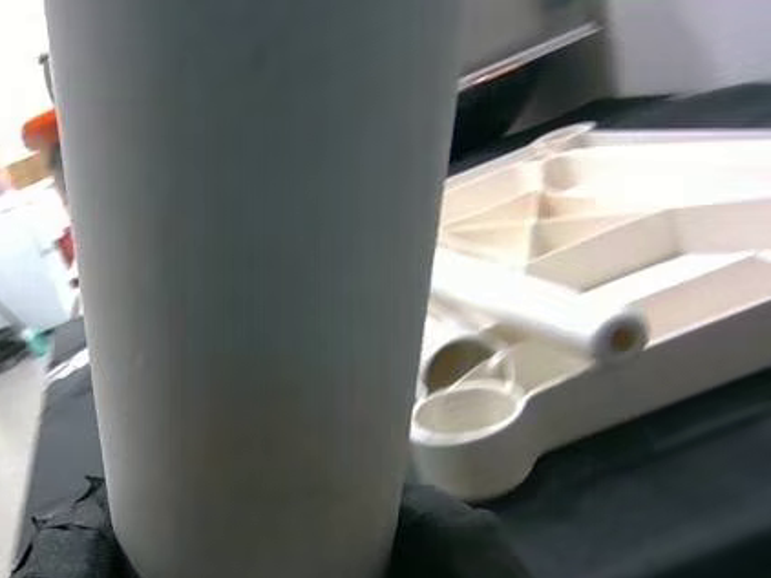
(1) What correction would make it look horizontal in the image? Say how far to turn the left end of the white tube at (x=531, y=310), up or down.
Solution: turn it 16 degrees down
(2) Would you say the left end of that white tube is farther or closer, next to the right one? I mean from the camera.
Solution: farther
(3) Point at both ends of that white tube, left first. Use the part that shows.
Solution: (x=426, y=280) and (x=646, y=343)
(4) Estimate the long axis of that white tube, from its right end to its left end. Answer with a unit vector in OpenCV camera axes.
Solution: (-0.33, -0.13, 0.93)
